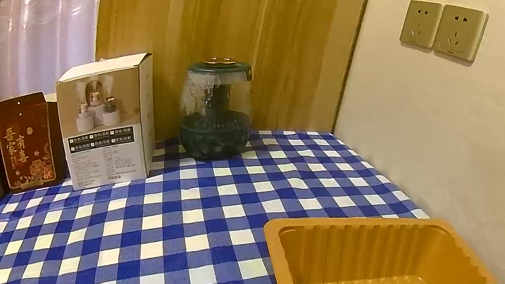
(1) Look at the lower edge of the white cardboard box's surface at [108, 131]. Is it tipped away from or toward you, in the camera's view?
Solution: away
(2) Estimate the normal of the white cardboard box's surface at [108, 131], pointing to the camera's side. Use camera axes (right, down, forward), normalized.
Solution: (0.17, 0.37, -0.91)
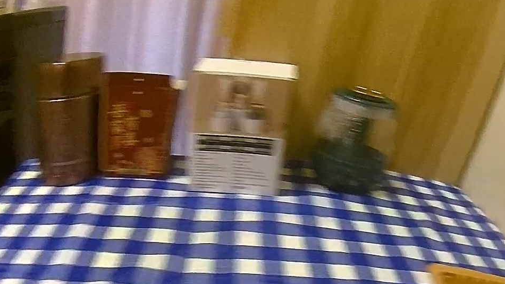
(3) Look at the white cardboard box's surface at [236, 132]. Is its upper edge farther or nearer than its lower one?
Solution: nearer
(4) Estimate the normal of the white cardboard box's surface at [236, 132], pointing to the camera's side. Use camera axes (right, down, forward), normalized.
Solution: (-0.06, 0.32, -0.95)
